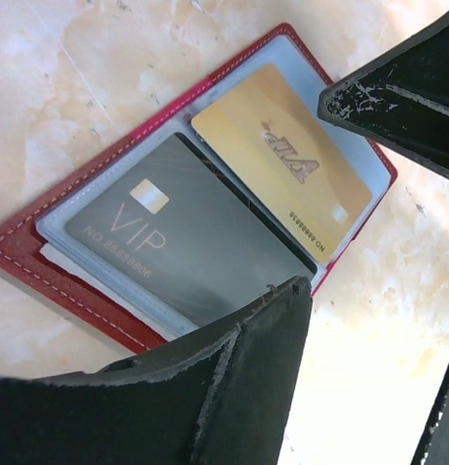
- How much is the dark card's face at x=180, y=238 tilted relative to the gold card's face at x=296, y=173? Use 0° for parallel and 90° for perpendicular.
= 1 deg
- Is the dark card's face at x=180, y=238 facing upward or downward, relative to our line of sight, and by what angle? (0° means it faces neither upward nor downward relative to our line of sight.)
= 7 deg up
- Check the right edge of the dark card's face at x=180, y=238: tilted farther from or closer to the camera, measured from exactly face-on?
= farther
